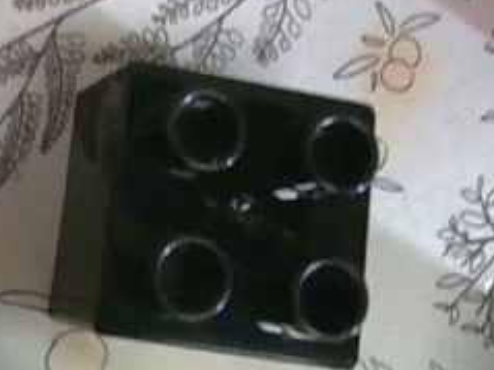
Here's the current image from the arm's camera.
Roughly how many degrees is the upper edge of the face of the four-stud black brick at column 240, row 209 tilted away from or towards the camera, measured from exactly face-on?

4 deg away

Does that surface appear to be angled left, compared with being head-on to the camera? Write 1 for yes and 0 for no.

0

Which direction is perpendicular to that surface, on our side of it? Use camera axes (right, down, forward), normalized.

x=0.43, y=-0.09, z=-0.90

